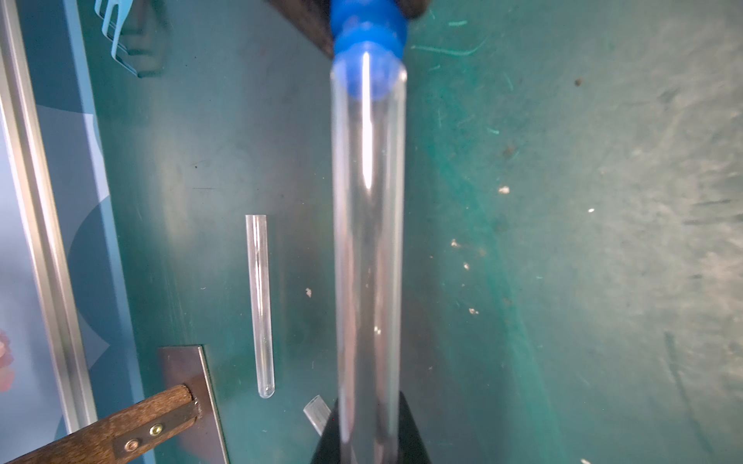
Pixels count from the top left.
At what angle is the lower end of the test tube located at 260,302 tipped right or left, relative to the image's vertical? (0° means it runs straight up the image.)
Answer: 4° right.
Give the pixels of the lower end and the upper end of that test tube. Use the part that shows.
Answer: 266,398 and 255,215
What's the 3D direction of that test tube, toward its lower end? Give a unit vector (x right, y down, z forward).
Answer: (0.01, 1.00, 0.06)
